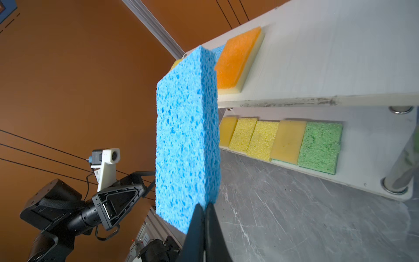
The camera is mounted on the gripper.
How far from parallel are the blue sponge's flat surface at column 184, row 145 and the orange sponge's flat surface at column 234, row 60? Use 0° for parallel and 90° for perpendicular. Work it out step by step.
Normal (right, down, forward): x=-0.73, y=-0.07, z=-0.68
Other normal: x=-0.60, y=-0.46, z=-0.65
Result: 24°
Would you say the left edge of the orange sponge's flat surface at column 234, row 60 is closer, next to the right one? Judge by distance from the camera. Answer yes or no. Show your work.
Normal (right, down, forward): x=-0.60, y=-0.46, z=-0.65
Result: no
